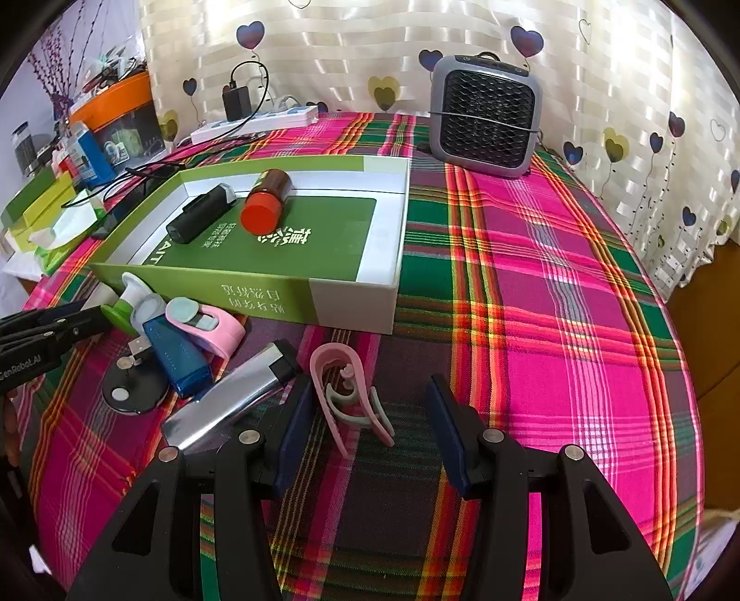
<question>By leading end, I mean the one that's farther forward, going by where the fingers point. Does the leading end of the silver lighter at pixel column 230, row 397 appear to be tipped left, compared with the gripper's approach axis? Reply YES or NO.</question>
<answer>NO</answer>
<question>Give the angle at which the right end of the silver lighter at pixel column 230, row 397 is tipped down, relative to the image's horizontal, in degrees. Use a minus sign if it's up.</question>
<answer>-36</answer>
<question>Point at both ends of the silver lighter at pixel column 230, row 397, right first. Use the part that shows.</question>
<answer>column 295, row 351 and column 166, row 442</answer>
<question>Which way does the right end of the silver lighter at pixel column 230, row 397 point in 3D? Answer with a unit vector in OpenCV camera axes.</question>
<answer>[0.74, -0.52, 0.42]</answer>
